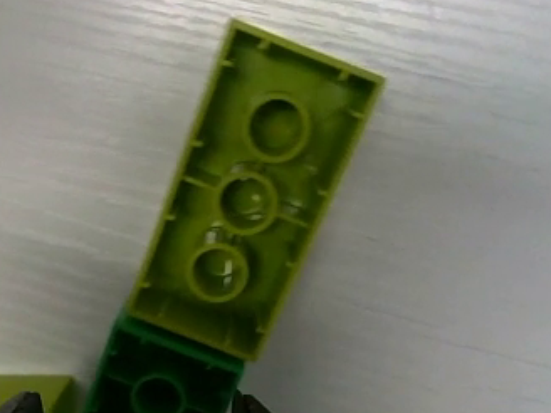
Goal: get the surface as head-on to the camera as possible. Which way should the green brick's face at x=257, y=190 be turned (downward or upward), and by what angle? Turn it 9 degrees upward
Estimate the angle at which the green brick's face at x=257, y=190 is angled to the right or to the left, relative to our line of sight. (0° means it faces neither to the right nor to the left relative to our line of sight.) 3 degrees to the left
